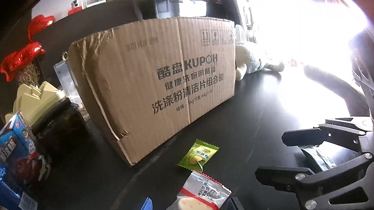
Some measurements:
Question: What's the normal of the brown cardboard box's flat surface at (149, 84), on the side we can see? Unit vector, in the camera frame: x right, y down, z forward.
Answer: x=0.71, y=0.26, z=-0.66

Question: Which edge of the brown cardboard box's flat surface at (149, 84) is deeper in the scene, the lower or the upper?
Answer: Lower

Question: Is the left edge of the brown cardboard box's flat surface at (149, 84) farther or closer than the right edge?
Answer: Closer

